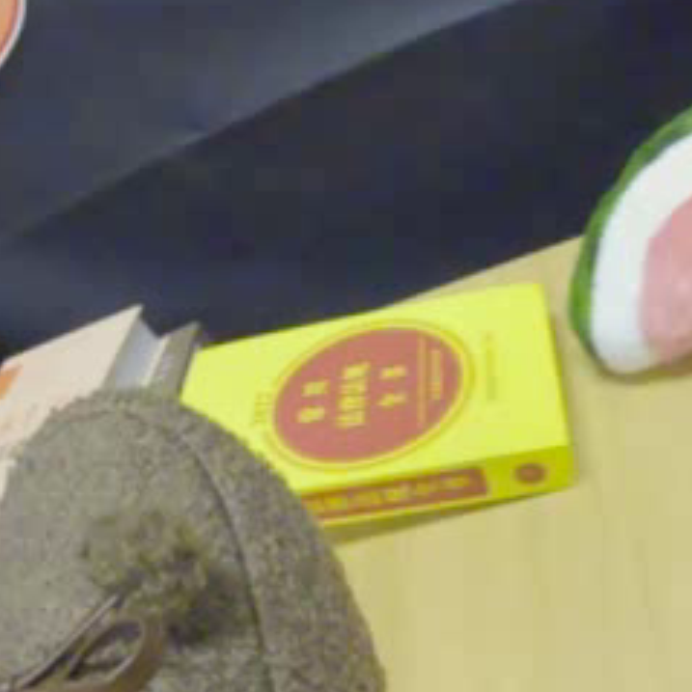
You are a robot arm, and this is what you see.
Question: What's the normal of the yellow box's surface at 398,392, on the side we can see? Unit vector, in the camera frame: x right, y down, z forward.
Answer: x=-0.33, y=-0.72, z=-0.61

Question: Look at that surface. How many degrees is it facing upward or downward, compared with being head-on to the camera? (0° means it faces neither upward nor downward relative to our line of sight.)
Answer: 46 degrees up

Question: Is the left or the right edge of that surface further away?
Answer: left

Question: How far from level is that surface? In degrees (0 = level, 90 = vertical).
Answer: 11 degrees

